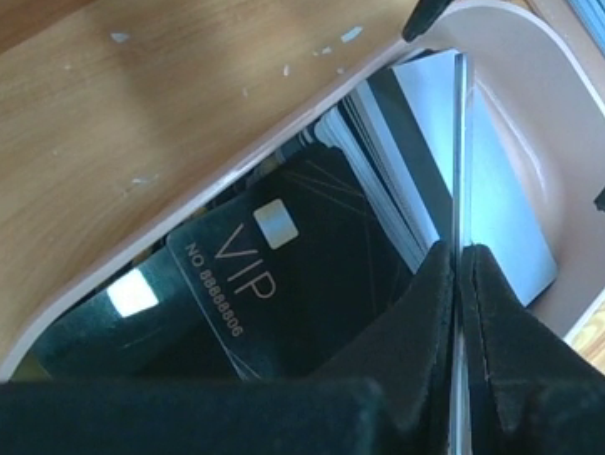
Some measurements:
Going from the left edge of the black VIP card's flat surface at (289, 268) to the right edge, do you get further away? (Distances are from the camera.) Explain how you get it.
Normal (right, down, forward): (0.42, -0.10, -0.90)
Result: Yes
